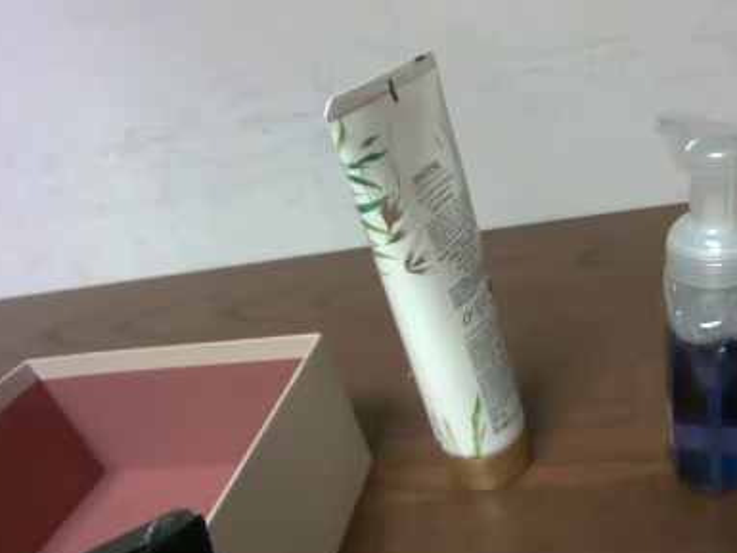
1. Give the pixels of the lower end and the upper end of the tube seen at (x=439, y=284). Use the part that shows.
(x=492, y=487) and (x=382, y=64)
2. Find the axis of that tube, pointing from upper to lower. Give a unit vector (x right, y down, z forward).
x=0.27, y=0.90, z=0.34
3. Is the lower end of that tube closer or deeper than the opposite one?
deeper
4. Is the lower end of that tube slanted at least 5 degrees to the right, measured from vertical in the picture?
yes
